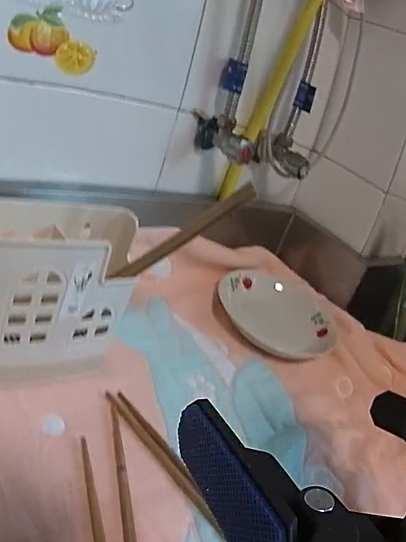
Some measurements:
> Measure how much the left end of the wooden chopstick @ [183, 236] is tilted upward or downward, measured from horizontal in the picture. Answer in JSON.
{"direction": "down", "degrees": 34}
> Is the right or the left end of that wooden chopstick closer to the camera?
The right end.
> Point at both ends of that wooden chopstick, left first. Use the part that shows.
[111, 284] and [254, 186]
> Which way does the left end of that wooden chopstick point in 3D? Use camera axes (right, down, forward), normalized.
(-0.84, 0.52, 0.18)
